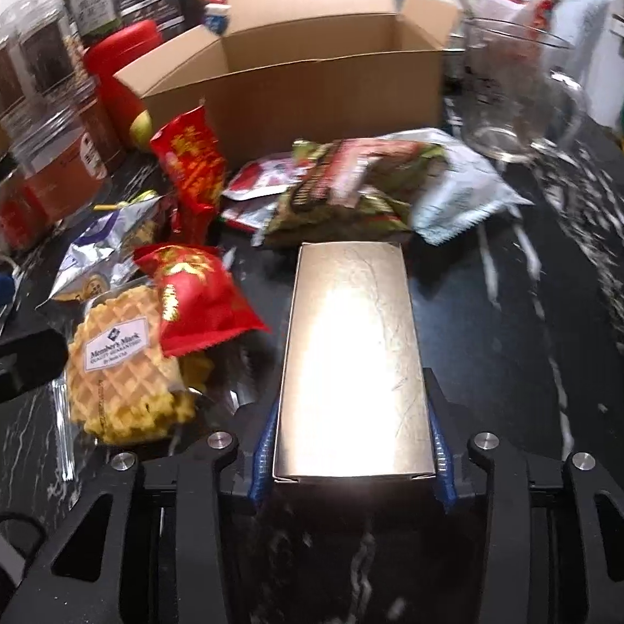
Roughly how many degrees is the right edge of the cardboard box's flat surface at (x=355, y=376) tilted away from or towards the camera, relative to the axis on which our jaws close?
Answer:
3 degrees towards the camera
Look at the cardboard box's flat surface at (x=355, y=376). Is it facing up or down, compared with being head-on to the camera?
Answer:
Up
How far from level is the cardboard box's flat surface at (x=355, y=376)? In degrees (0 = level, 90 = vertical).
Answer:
6 degrees
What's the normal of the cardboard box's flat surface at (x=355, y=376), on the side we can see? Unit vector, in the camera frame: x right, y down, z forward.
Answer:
(-0.13, -0.61, -0.78)
